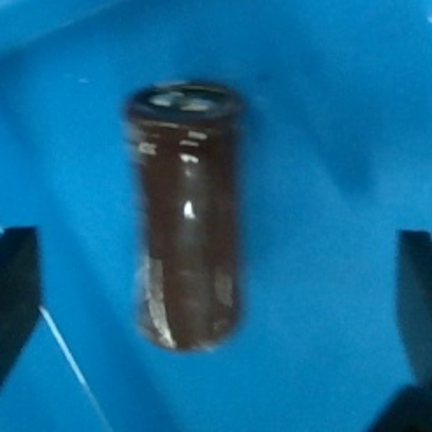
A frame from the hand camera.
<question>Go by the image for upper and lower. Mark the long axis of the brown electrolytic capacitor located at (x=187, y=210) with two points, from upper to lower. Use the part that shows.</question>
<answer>(x=177, y=83) and (x=198, y=349)</answer>
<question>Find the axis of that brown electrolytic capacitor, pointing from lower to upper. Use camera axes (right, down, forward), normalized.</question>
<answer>(-0.07, -0.88, -0.48)</answer>
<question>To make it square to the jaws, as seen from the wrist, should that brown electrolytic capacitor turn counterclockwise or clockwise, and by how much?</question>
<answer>turn it 2° clockwise</answer>
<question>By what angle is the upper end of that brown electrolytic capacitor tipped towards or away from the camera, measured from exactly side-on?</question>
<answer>29° towards</answer>
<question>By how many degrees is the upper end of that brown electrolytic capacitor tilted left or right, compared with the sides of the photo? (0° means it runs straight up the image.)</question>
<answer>4° left</answer>
